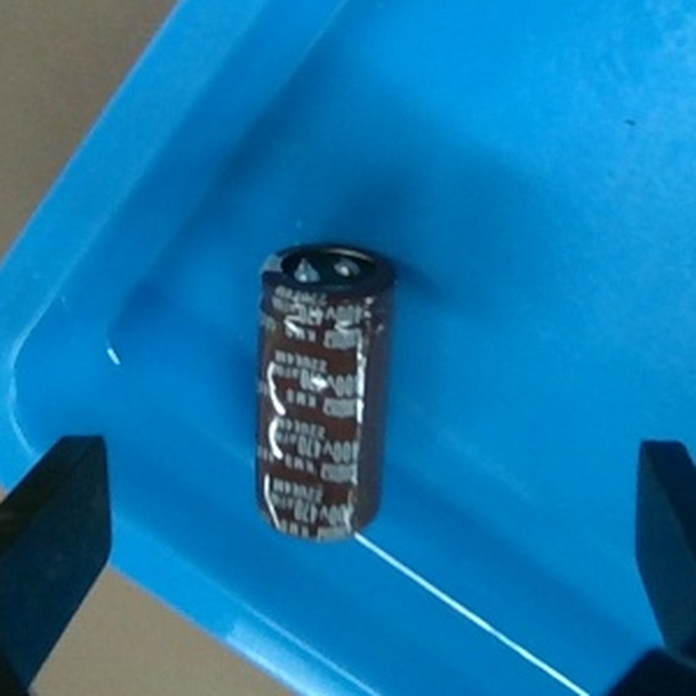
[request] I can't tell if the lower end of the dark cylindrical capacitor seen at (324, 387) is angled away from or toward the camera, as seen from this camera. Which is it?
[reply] Away
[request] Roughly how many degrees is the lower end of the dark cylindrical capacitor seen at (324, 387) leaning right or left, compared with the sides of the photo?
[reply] 1 degree left
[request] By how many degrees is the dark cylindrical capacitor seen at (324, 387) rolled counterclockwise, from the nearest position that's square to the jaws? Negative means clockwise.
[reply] -3
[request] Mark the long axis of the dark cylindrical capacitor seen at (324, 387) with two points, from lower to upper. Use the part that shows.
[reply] (322, 539) and (325, 246)
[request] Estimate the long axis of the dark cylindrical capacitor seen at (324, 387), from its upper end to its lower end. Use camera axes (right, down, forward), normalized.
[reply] x=-0.01, y=0.90, z=0.44
